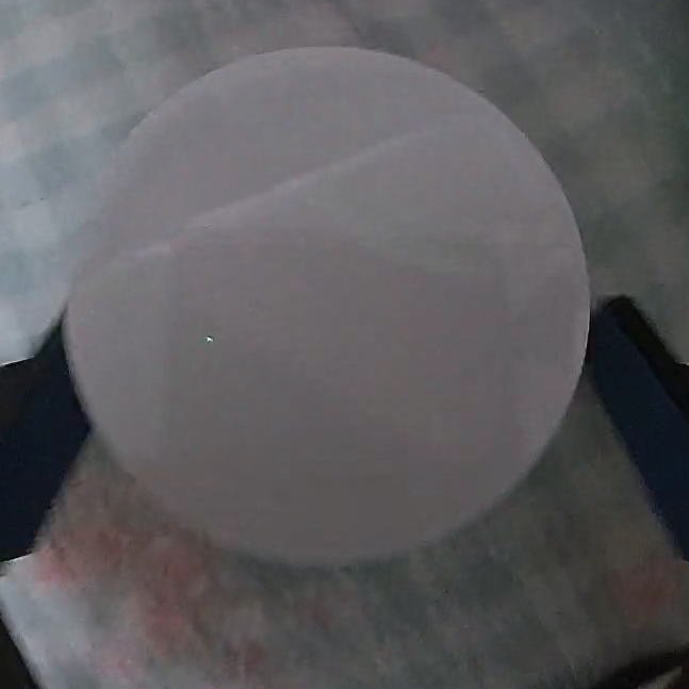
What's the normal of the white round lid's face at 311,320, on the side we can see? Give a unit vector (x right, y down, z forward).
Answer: x=0.00, y=0.14, z=-0.99
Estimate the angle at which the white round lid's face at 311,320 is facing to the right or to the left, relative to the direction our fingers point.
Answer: 0 degrees
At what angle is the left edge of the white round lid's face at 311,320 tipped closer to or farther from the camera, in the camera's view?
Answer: farther by 3 degrees
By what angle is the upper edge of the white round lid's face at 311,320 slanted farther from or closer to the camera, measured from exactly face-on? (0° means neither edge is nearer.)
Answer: closer by 6 degrees
